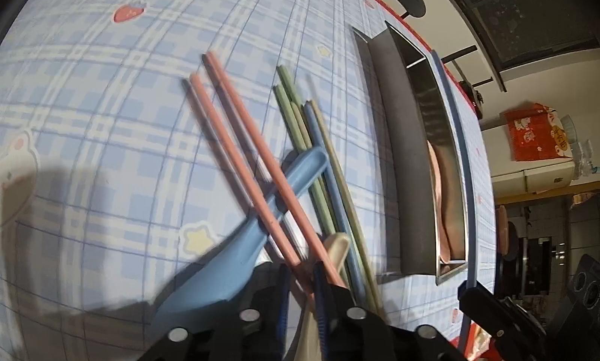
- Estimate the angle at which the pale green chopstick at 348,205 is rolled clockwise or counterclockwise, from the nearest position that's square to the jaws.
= Counterclockwise by 19 degrees.
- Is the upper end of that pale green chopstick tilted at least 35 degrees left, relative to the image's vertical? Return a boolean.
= False
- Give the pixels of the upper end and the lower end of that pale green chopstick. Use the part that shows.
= 312,100 and 377,313
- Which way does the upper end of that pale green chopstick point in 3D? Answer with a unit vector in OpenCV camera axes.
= (-0.31, -0.95, 0.06)
